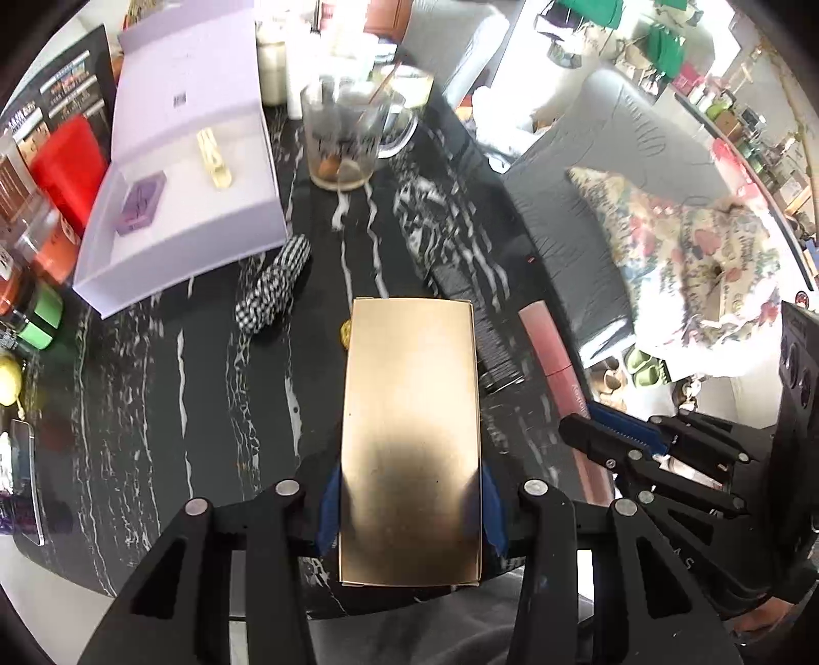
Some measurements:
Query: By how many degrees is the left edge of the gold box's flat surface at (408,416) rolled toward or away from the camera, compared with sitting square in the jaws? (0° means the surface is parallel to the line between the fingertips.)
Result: toward by 2°
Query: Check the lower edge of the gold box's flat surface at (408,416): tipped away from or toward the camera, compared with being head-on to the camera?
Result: toward
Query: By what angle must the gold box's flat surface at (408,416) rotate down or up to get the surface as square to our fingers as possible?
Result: turn it down by 36°
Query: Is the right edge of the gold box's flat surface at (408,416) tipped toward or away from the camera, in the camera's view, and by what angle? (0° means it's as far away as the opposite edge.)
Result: away by 3°
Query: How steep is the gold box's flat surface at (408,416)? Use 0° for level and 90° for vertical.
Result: 7°
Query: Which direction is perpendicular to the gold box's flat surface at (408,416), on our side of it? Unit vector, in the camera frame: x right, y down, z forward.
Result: (0.06, -0.40, -0.91)
